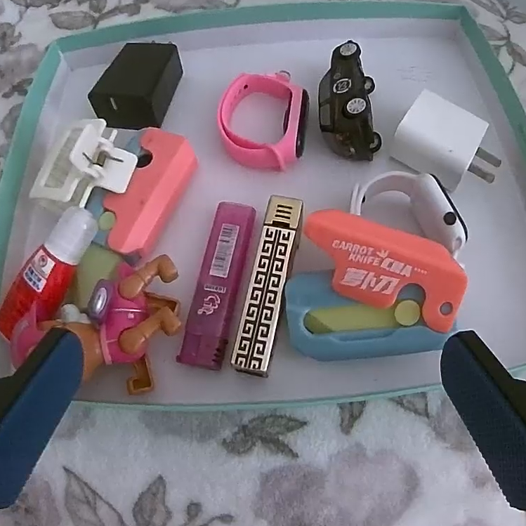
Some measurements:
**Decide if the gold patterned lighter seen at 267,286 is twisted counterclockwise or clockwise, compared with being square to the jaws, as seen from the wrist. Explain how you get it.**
Ends: upper 288,196; lower 245,374
Axis, lower to upper (right, down, forward): x=0.23, y=-0.92, z=0.31
Fingers: x=-0.01, y=-0.38, z=0.92
Result: CW

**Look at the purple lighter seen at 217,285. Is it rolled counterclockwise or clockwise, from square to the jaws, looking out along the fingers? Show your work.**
Ends: upper 237,202; lower 197,368
Axis, lower to upper (right, down, forward): x=0.19, y=-0.93, z=0.32
Fingers: x=-0.01, y=-0.38, z=0.92
Result: CW

